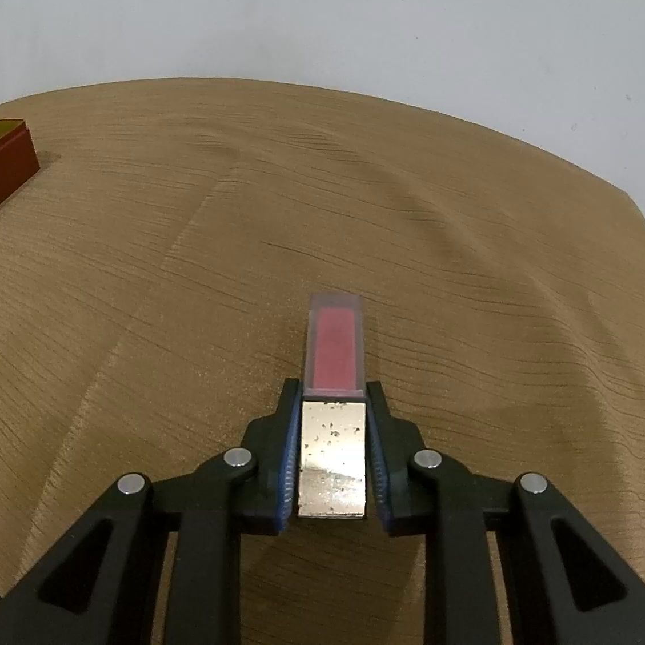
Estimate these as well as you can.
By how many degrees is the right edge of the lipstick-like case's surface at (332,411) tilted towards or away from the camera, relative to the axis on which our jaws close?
1 degree away
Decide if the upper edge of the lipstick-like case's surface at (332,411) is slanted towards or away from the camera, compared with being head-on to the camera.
away
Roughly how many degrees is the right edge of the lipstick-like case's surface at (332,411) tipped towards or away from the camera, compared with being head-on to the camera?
1 degree away
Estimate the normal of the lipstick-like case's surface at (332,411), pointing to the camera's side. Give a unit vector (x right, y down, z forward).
[0.00, -0.57, -0.82]
